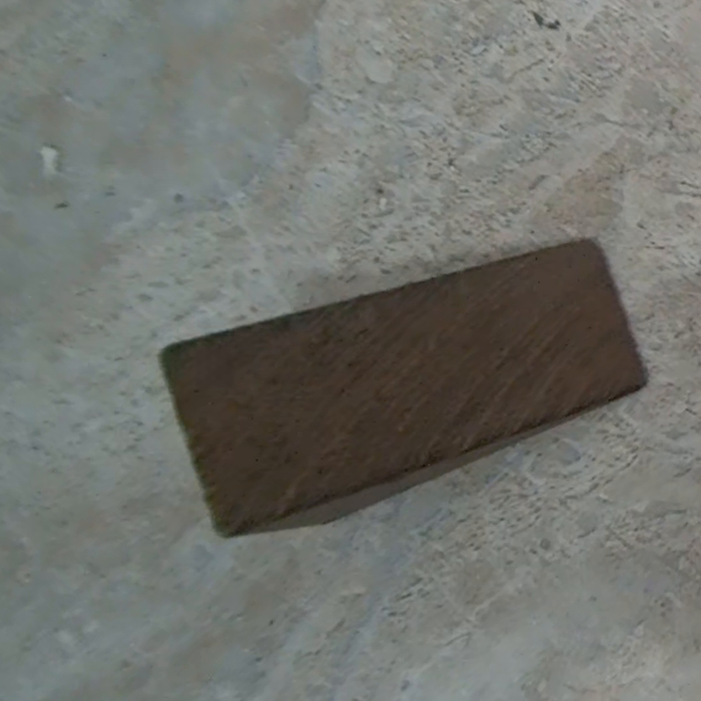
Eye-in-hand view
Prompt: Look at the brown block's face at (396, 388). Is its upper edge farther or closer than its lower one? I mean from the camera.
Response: farther

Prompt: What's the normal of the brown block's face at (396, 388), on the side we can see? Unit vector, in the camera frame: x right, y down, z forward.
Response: [-0.14, -0.23, -0.96]

